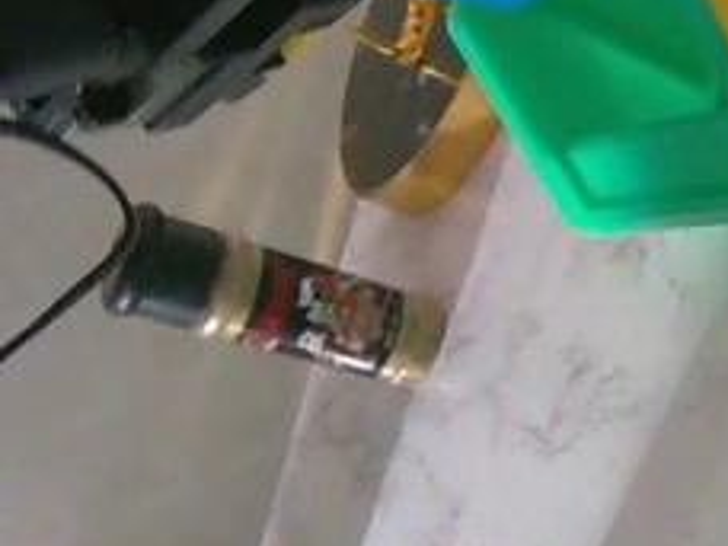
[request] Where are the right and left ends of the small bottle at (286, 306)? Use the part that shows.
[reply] (439, 349) and (113, 257)
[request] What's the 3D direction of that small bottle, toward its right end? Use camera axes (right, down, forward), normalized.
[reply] [0.93, 0.28, 0.24]
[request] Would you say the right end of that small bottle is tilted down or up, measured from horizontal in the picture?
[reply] Down
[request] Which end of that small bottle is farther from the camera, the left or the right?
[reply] Right
